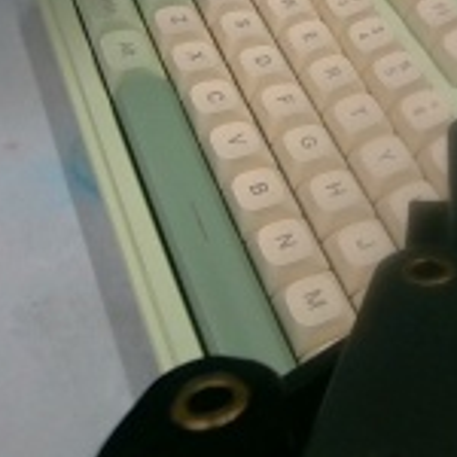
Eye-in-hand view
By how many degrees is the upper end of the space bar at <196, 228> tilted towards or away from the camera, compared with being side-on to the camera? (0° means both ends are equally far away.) 35° away
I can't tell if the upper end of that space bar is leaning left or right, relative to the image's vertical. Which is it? left
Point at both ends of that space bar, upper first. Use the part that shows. <131, 70> and <260, 384>
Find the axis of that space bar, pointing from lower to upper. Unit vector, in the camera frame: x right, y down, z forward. (-0.34, -0.78, 0.53)
